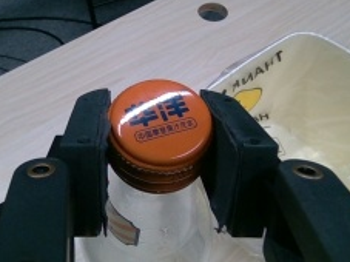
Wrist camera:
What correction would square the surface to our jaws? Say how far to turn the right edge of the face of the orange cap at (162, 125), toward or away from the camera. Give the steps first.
Normal (right, down, forward): [0.09, -0.59, -0.80]
Line between the fingertips: [0.99, -0.01, 0.14]
Result: turn it away from the camera by 1°
